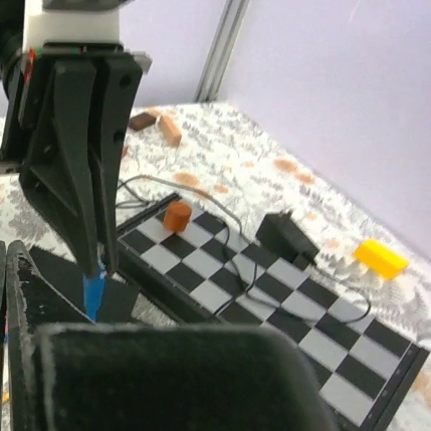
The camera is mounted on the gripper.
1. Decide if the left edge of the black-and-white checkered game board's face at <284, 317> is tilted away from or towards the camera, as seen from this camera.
towards the camera
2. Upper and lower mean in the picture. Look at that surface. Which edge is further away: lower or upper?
the upper edge
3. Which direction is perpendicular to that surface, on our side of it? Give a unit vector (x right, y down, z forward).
(0.32, -0.74, -0.59)
